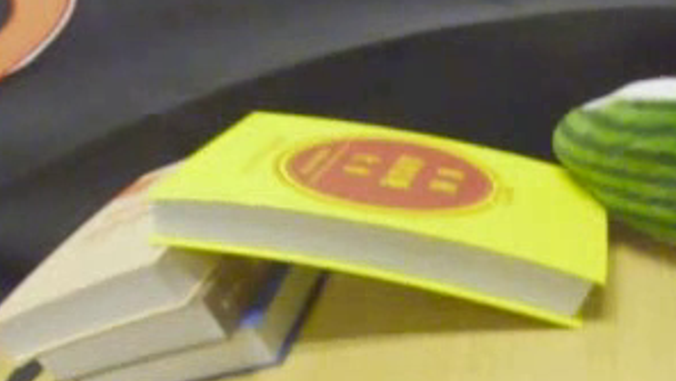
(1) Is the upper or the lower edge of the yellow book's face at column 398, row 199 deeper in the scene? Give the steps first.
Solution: Normal (right, down, forward): x=0.13, y=-0.87, z=-0.47
Result: Upper.
